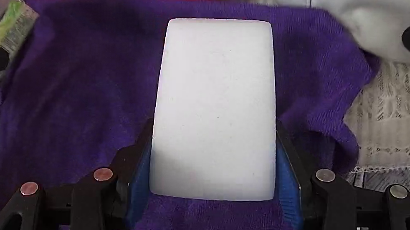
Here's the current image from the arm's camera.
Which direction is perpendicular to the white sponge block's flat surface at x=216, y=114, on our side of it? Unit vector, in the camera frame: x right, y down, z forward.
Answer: [-0.08, -0.21, -0.97]
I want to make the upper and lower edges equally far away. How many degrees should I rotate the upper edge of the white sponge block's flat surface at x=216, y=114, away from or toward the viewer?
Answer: Turn it 12 degrees toward the viewer
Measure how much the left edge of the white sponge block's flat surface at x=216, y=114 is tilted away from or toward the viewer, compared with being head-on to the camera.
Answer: 2 degrees away from the viewer
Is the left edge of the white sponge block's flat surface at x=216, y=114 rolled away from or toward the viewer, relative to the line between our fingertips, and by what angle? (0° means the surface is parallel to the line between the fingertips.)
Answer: 3 degrees away from the viewer
